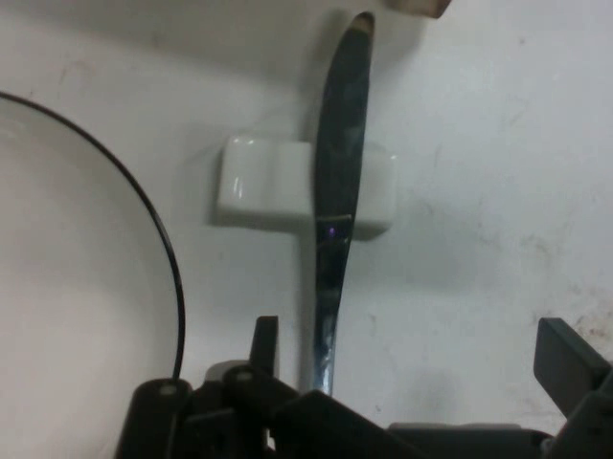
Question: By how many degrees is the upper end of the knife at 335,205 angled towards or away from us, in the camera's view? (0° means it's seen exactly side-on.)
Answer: 0°

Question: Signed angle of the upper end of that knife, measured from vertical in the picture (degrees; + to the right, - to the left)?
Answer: 5

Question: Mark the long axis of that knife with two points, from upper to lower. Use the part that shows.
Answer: 351,11 and 319,393

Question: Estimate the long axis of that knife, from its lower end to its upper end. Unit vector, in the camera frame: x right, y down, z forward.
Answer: [0.08, -1.00, -0.05]

